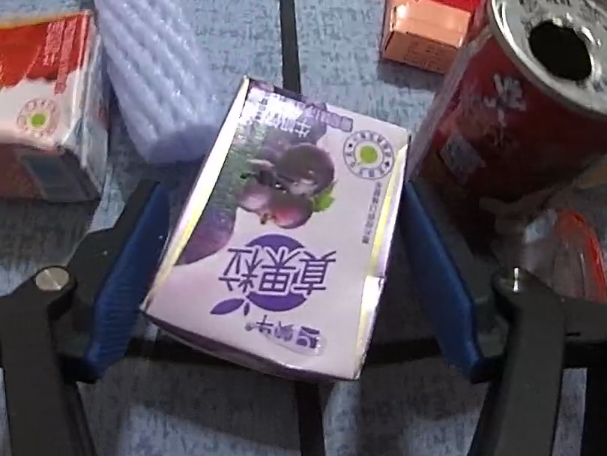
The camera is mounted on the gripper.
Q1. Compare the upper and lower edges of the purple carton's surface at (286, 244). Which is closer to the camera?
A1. The lower edge.

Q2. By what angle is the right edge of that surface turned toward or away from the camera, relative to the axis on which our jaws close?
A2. 8 degrees away from the camera.

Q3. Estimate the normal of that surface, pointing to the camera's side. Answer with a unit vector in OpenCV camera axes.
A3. x=0.19, y=-0.30, z=-0.93

